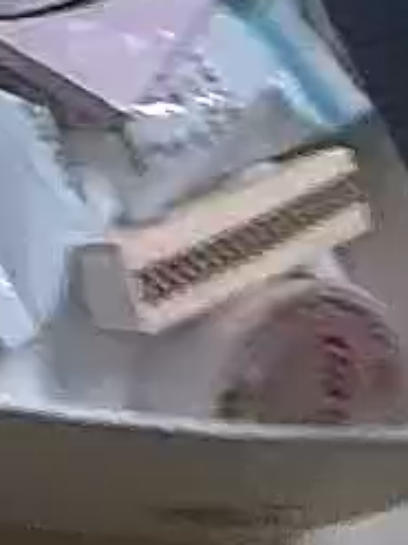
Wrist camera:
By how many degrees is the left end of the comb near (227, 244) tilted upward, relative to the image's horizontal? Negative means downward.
-27
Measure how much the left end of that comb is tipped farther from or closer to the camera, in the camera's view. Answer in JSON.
{"direction": "closer", "degrees": 33}
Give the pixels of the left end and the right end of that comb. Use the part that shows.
(85, 311) and (365, 170)
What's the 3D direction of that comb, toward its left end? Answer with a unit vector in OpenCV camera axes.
x=-0.77, y=0.38, z=-0.51
